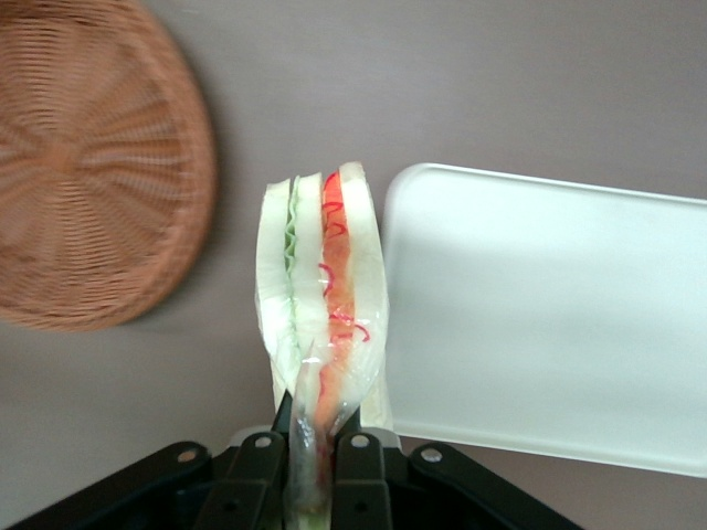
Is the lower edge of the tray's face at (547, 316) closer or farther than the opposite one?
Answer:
farther
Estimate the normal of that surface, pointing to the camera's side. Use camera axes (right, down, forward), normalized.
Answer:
(-0.07, 0.26, -0.96)
